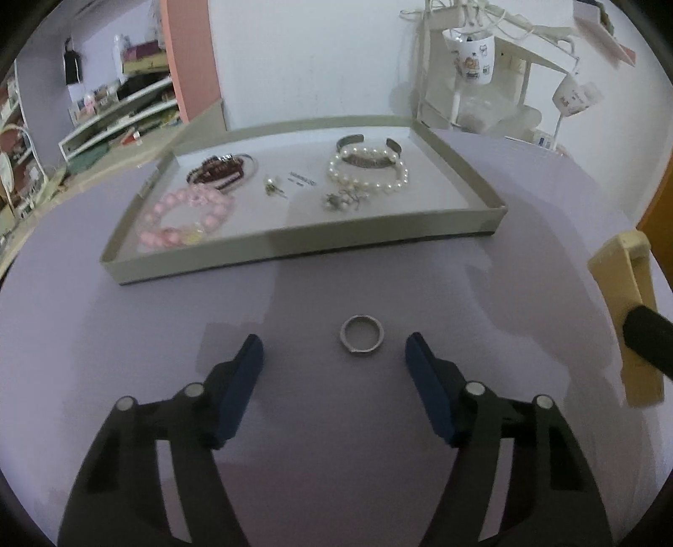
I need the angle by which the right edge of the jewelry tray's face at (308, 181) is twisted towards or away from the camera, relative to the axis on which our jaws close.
0°
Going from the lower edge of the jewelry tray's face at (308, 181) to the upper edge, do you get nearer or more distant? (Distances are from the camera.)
more distant
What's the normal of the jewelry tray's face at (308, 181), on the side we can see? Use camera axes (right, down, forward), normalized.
(0.01, -0.59, -0.81)
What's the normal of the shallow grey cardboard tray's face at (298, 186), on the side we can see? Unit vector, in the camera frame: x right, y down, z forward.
(0.00, -0.60, -0.80)
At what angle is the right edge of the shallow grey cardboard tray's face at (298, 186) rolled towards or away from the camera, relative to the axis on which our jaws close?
1° towards the camera
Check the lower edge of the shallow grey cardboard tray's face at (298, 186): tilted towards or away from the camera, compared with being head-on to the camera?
towards the camera
